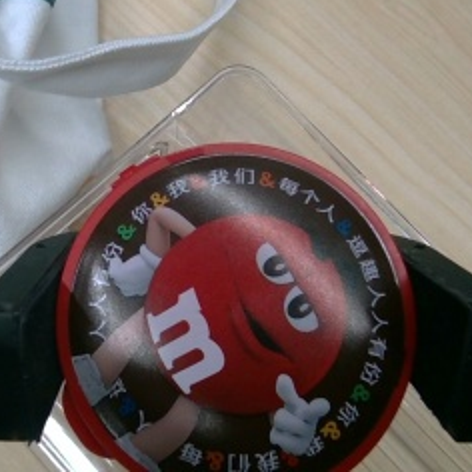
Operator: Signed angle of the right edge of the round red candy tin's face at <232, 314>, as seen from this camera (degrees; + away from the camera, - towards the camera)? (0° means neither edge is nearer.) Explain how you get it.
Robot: Normal (right, down, forward): [0.09, -0.07, -0.99]
Result: 5
